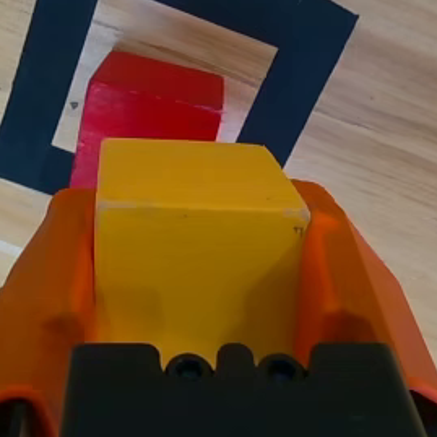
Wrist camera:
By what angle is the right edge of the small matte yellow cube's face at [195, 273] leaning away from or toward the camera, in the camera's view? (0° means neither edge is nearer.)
6° away from the camera
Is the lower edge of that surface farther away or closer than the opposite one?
Farther away
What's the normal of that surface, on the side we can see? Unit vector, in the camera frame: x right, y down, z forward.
x=0.12, y=0.43, z=-0.90
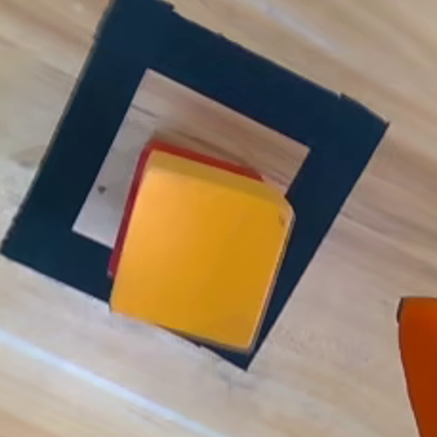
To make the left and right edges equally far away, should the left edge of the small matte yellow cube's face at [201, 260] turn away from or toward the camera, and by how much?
Turn it 1° away from the camera
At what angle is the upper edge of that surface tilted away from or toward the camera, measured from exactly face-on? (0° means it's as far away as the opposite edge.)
15° toward the camera
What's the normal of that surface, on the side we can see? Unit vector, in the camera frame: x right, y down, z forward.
x=0.04, y=0.20, z=-0.98
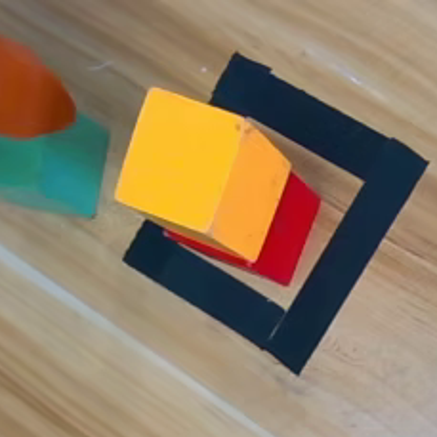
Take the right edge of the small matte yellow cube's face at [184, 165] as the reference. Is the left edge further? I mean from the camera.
Yep
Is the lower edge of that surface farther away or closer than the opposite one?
Closer
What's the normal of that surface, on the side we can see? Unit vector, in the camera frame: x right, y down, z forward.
x=-0.43, y=-0.25, z=-0.87
